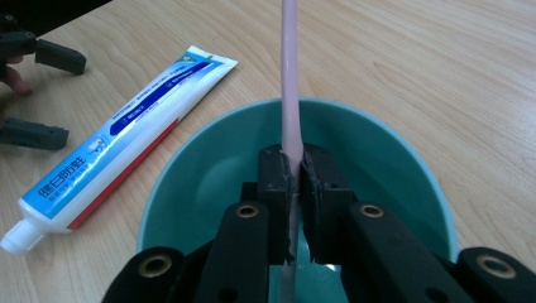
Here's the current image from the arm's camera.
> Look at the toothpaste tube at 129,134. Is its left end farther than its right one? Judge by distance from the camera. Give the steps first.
Ends: left 9,251; right 220,45
Axis, right to left (right, down, forward): x=-0.50, y=0.74, z=-0.46
Result: no
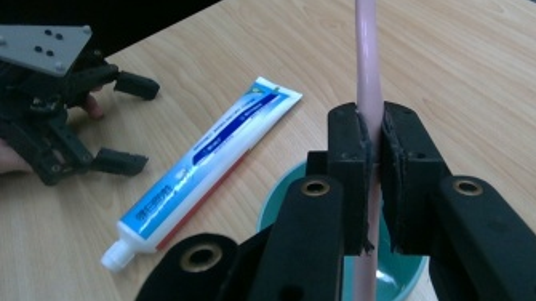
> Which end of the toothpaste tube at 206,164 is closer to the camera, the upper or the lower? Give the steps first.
Ends: upper 284,80; lower 108,269
Axis, lower to upper (right, down, forward): x=0.59, y=-0.72, z=0.38
Result: the lower end
